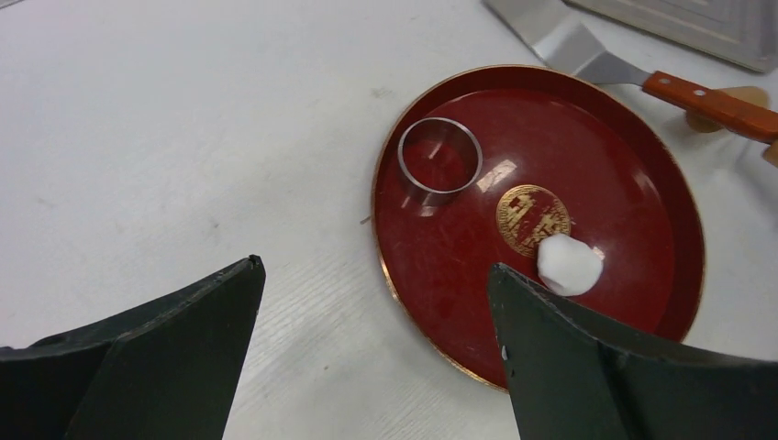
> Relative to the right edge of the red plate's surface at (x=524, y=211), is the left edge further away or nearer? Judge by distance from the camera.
nearer
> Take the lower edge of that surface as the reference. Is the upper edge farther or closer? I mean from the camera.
farther
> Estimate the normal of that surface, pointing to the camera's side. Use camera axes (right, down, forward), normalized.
x=0.13, y=-0.30, z=-0.95
